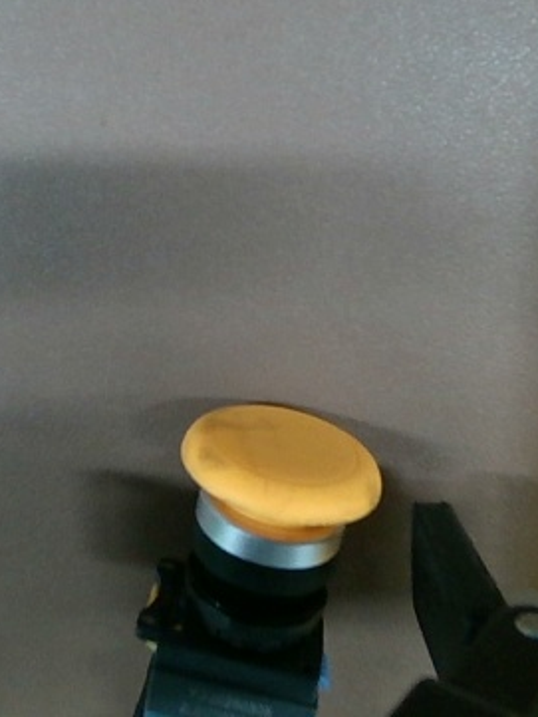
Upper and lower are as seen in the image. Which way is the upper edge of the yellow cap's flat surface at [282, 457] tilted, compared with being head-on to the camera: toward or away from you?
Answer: Away from me.
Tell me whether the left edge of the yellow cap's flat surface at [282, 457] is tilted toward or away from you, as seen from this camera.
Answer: Toward me.
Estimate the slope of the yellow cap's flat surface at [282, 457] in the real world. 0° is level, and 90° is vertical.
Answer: 81 degrees.
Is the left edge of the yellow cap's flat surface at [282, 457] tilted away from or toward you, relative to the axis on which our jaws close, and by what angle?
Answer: Toward me by 8 degrees.
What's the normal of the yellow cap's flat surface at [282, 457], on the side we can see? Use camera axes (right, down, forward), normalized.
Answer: x=0.14, y=-0.90, z=-0.42
